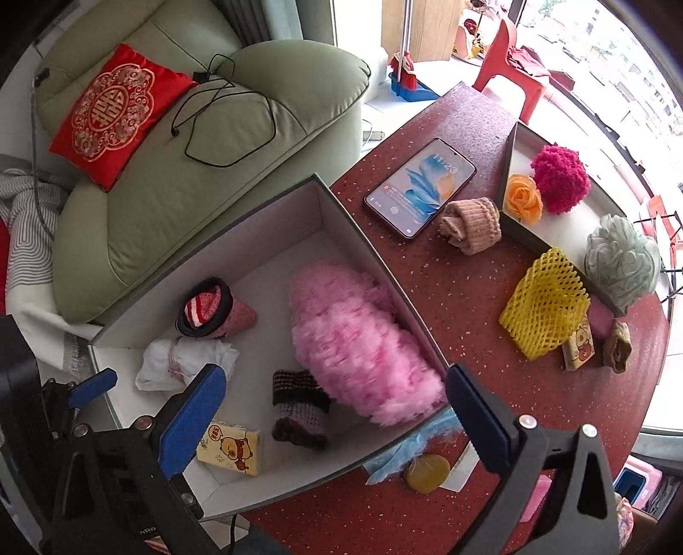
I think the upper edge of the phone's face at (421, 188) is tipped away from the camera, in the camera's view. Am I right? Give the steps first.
Normal (right, down, forward): (-0.02, -0.23, -0.97)
Result: Yes.
